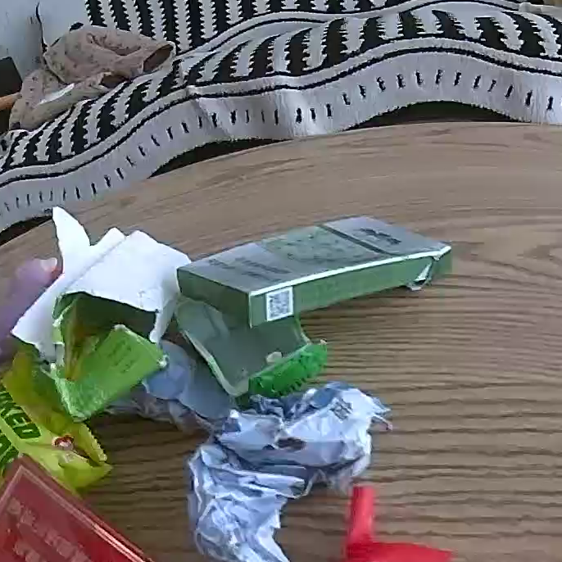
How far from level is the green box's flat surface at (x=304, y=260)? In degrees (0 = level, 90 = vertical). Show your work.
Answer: Normal (right, down, forward): [0.00, -0.92, -0.39]
Up: [-0.28, -0.80, -0.54]
Result: 19 degrees
